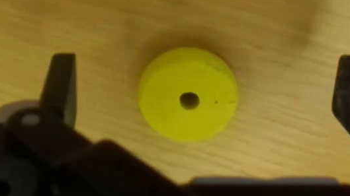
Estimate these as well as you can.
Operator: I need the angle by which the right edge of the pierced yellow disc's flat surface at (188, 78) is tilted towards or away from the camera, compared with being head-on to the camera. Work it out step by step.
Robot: Normal (right, down, forward): (0.03, 0.49, -0.87)
Result: Away from the camera by 4 deg
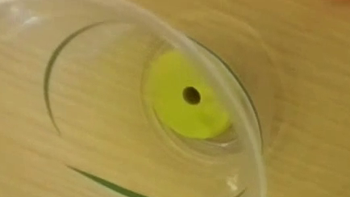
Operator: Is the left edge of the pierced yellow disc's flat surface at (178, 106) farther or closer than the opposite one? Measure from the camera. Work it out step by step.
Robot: Normal (right, down, forward): (-0.35, 0.24, -0.91)
Result: Farther
